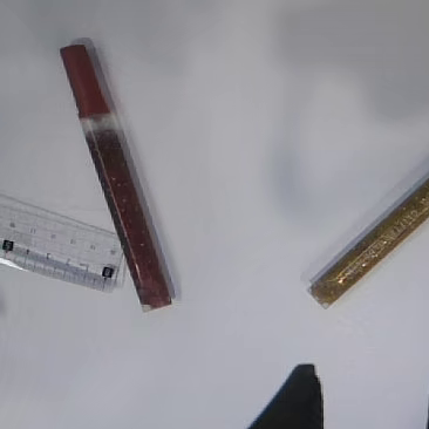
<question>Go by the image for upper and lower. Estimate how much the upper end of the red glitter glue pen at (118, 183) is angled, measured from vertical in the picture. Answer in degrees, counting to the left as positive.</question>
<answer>18</answer>
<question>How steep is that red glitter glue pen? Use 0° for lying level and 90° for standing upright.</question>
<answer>1 deg.</answer>
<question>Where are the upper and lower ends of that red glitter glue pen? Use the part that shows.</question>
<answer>(74, 44) and (158, 308)</answer>
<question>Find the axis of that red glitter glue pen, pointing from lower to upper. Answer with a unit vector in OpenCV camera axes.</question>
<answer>[-0.26, -0.97, -0.03]</answer>
